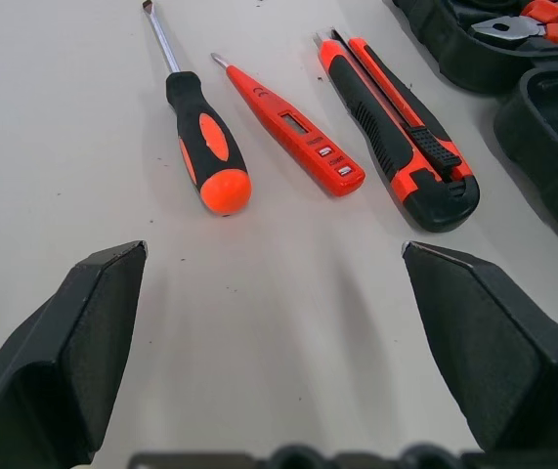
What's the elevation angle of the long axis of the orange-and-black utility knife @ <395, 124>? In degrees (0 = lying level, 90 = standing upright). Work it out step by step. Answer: Ends: upper <325, 26>; lower <464, 222>
Axis, lower to upper (right, down, forward): x=-0.31, y=-0.81, z=0.49
Up: x=0.14, y=-0.51, z=-0.85
Result: 3°
